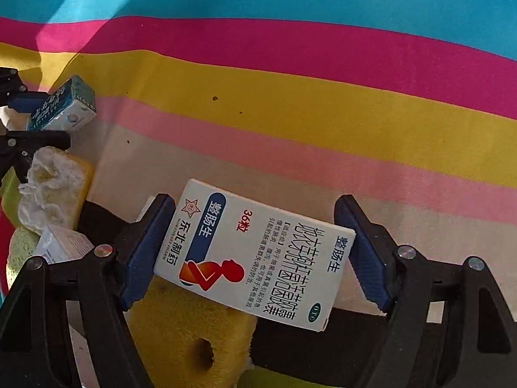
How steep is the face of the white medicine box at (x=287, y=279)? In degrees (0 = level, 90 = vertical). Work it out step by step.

Normal (right, down, forward): x=-0.02, y=-0.38, z=-0.92
Up: x=-0.22, y=-0.23, z=-0.95
Result: 14 deg

